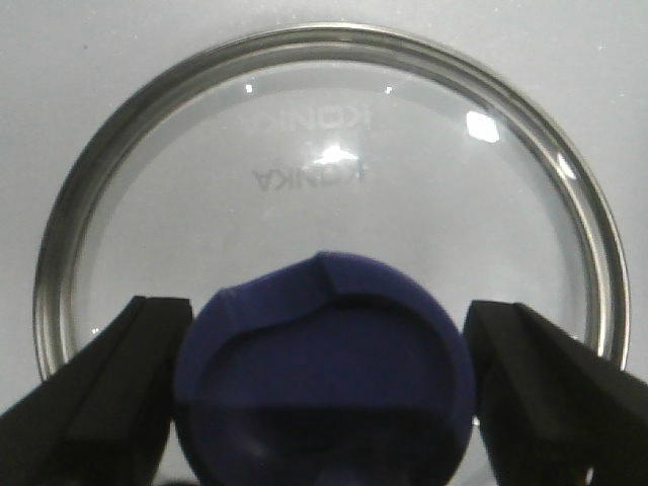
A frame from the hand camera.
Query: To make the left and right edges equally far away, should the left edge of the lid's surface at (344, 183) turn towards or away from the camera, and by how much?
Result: 0 degrees.
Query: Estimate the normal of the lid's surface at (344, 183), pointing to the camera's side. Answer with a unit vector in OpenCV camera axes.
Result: (-0.03, 0.13, -0.99)
